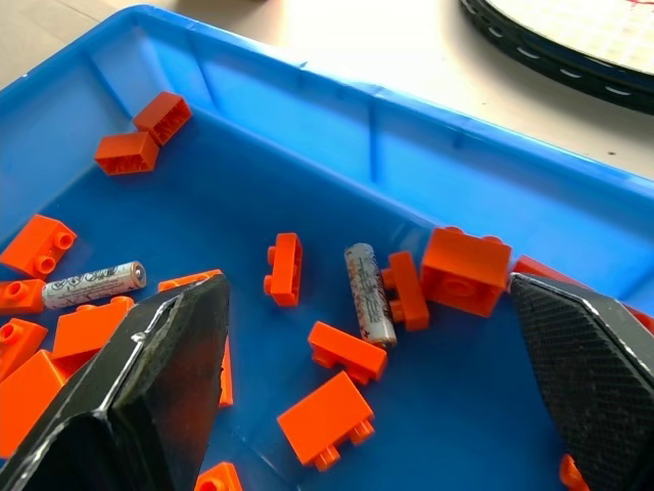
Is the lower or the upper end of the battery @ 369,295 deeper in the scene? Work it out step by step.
Ends: lower 383,348; upper 355,244
Axis, upper to lower (right, down, forward): [0.19, 0.83, -0.53]
Result: Upper.

